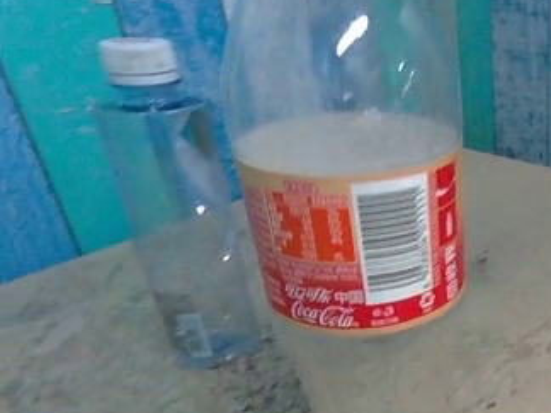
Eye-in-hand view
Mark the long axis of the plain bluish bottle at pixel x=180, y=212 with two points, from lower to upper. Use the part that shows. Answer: x=224, y=363 and x=130, y=39
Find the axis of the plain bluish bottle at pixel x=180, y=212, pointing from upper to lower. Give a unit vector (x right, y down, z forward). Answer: (0.15, 0.94, 0.30)
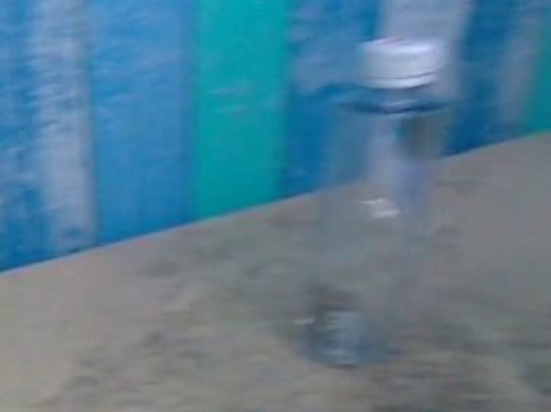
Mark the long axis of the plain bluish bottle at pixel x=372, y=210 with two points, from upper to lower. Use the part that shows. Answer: x=400, y=38 and x=346, y=368
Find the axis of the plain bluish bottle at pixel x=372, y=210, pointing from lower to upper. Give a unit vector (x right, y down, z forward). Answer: (0.05, -0.93, -0.36)
